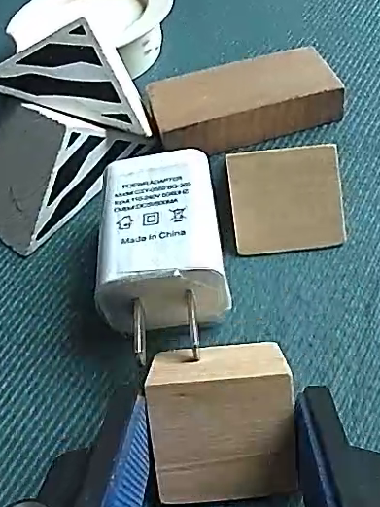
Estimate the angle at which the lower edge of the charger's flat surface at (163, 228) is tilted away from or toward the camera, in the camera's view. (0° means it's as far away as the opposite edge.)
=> toward by 42 degrees
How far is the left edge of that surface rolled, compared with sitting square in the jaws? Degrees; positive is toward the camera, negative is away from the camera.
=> -4
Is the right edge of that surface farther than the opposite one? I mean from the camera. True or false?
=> false
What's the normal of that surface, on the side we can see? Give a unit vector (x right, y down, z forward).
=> (-0.12, -0.63, -0.77)
